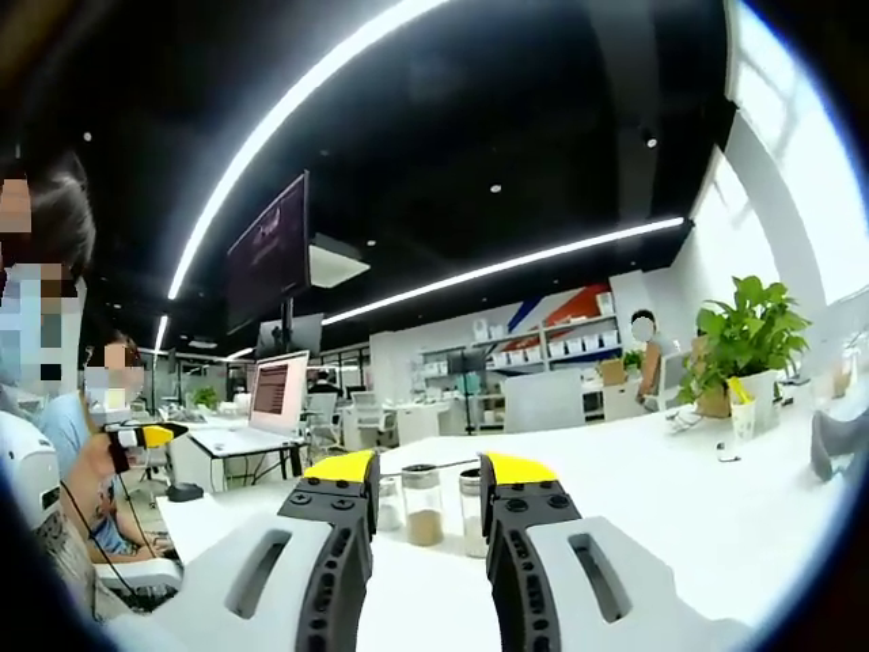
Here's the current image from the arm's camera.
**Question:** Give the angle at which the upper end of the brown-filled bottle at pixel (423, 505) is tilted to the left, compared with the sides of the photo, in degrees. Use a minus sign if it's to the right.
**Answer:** 4

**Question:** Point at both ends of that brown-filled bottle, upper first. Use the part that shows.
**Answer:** (420, 464) and (426, 545)

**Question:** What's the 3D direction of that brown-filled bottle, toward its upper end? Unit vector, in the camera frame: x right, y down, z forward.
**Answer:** (-0.06, -0.98, 0.19)

